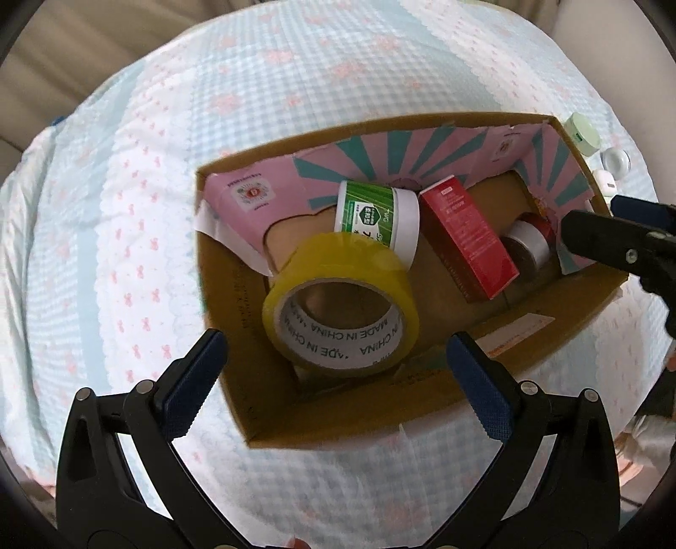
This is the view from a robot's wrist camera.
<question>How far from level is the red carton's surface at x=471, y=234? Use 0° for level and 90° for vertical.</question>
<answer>1°.</answer>
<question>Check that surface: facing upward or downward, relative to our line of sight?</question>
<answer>Up.</answer>
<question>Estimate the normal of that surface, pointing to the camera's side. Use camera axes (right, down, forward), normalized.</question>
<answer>x=-0.06, y=-0.17, z=-0.98</answer>
